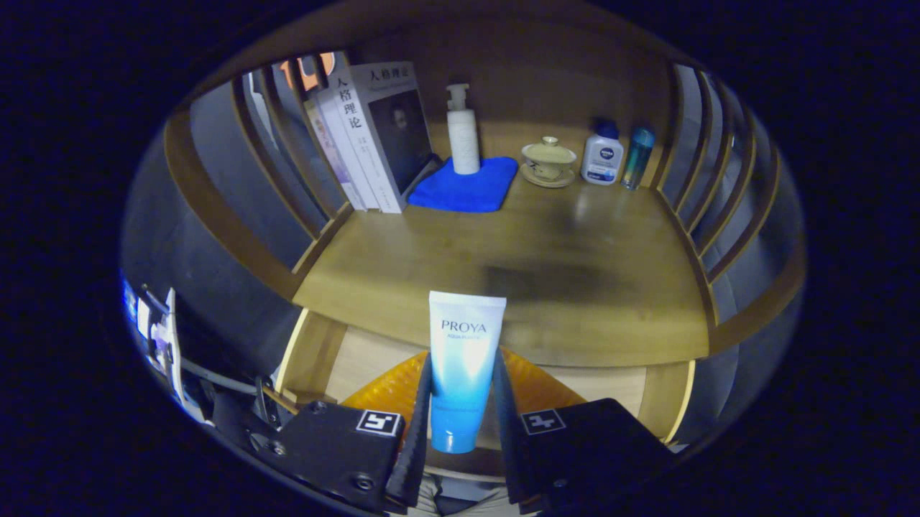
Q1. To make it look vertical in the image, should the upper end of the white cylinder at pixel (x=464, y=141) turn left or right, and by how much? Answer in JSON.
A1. {"turn": "right", "degrees": 6}

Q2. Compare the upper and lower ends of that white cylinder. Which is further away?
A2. The lower end

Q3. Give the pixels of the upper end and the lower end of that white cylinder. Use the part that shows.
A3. (x=460, y=109) and (x=467, y=174)

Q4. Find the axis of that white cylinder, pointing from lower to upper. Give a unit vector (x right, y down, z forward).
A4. x=-0.11, y=-0.70, z=-0.71

